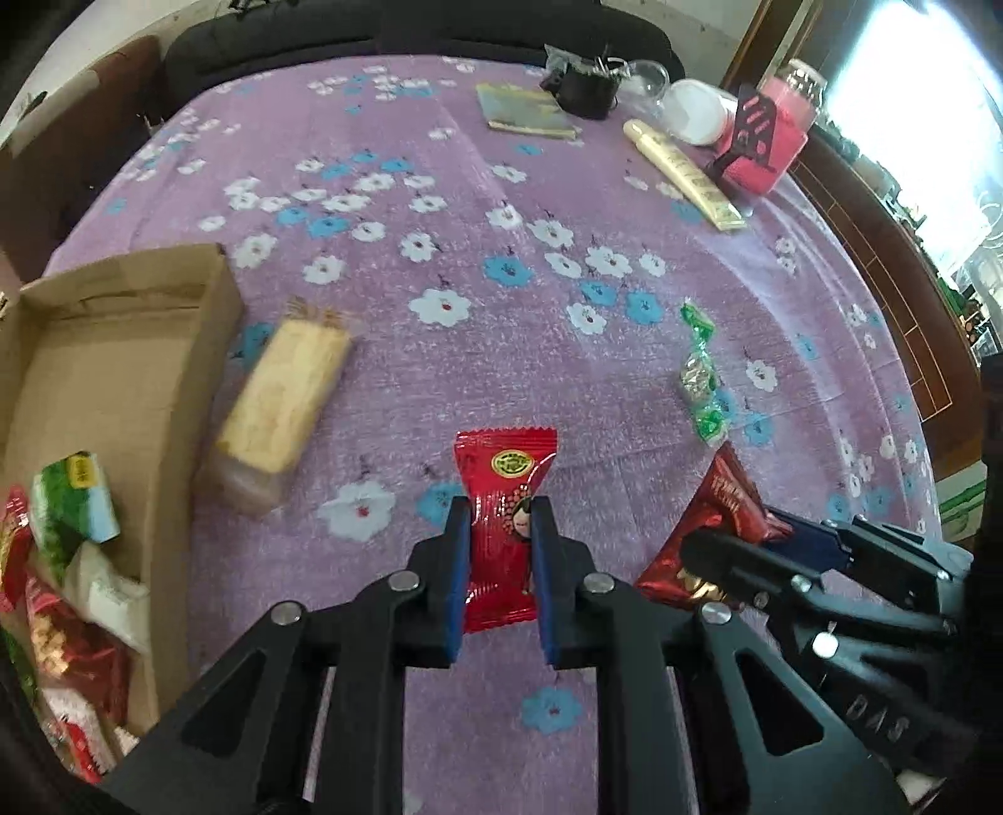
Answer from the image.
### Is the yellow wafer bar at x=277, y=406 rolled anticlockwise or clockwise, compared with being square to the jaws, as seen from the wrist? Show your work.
Ends: upper x=329, y=309; lower x=235, y=507
Axis, lower to upper (right, down, forward): (0.21, -0.85, 0.48)
Fingers: (-0.02, -0.25, 0.97)
Result: Clockwise

